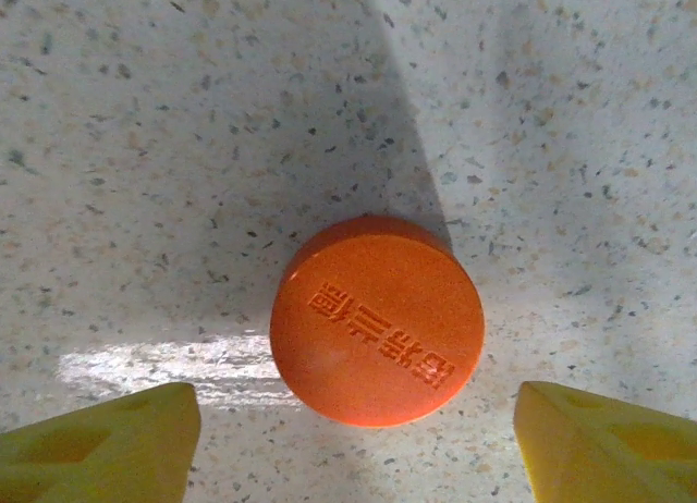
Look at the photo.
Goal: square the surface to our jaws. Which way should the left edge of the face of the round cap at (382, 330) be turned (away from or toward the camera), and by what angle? turn it away from the camera by 1 degree
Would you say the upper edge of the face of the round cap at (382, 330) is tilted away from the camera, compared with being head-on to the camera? no
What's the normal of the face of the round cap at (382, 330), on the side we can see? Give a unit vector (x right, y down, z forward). [0.01, 0.23, -0.97]
